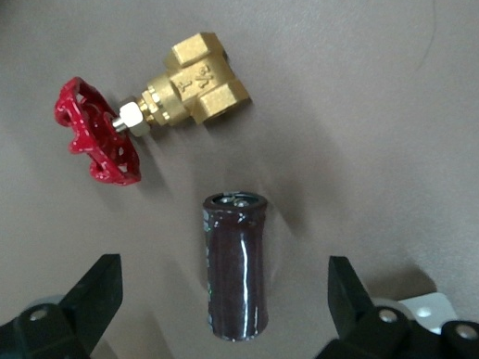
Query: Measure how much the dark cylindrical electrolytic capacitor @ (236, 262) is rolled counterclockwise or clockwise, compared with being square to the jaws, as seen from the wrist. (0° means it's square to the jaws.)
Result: Counterclockwise by 2 degrees.
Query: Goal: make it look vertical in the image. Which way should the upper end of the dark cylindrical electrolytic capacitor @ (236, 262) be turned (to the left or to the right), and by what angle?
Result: Turn it to the right by 3 degrees.
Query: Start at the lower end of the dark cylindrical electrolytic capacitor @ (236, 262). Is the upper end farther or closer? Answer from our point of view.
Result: Closer.
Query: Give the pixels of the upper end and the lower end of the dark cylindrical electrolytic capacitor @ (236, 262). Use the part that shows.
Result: (231, 192) and (240, 341)
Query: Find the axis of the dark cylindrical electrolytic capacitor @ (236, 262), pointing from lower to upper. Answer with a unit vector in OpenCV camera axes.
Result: [-0.06, -0.98, -0.21]
